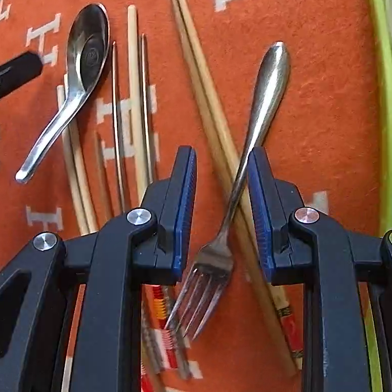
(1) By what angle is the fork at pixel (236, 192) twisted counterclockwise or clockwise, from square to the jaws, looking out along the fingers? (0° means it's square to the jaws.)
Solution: clockwise by 18 degrees
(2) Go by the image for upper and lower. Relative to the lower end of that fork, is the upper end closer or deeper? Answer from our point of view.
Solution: closer
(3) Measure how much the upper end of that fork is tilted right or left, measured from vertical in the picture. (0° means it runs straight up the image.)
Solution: right by 18 degrees
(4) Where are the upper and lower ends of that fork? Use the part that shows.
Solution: (281, 42) and (184, 337)
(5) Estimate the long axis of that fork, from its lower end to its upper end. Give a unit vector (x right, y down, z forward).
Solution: [0.28, -0.92, -0.27]
